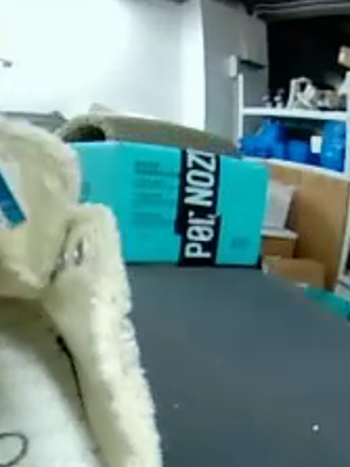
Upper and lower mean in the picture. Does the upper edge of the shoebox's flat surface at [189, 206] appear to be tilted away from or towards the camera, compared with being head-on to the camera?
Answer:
towards the camera
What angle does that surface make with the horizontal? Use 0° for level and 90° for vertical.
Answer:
90 degrees
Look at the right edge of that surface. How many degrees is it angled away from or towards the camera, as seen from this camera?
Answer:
33 degrees away from the camera
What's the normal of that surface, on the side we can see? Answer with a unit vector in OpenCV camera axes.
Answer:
(0.51, 0.20, -0.84)
